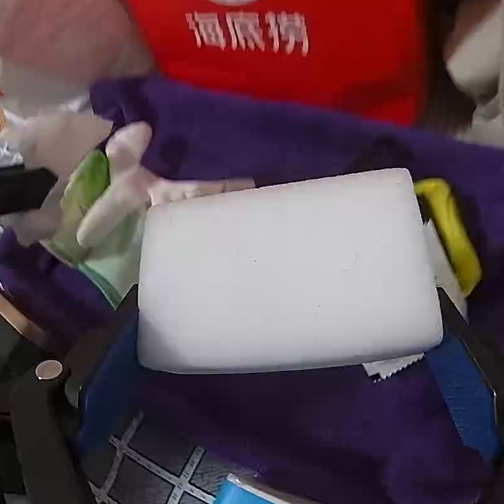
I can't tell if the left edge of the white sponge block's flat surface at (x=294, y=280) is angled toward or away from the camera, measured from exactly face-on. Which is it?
Away from the camera.
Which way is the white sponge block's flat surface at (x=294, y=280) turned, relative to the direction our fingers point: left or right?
Left.
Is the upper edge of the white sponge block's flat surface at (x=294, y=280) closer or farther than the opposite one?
Farther.
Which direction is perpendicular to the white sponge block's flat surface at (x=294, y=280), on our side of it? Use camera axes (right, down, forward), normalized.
[-0.28, -0.33, -0.90]
